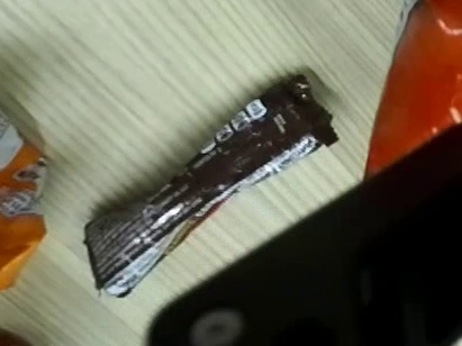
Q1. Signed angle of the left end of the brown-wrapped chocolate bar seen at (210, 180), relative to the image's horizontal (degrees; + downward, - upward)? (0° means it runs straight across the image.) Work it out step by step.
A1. Ends: left (87, 277); right (318, 95)
Result: 38

